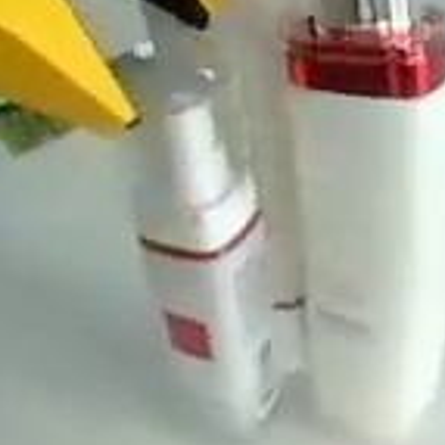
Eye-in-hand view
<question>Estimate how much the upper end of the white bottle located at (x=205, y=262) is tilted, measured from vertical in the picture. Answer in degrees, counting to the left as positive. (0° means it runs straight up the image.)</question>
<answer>12</answer>
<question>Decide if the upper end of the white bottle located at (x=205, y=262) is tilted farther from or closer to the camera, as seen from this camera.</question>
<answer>closer to the camera</answer>
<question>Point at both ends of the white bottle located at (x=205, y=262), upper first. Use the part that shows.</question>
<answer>(x=166, y=93) and (x=235, y=433)</answer>
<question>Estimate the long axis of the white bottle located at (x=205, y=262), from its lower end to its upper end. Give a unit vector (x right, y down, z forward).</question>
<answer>(-0.16, -0.86, -0.47)</answer>
